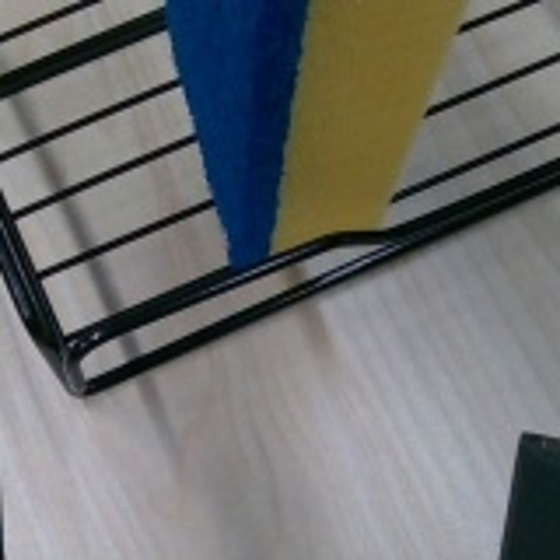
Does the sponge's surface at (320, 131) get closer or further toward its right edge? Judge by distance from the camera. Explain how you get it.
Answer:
Normal (right, down, forward): [0.23, 0.85, -0.47]
Result: further
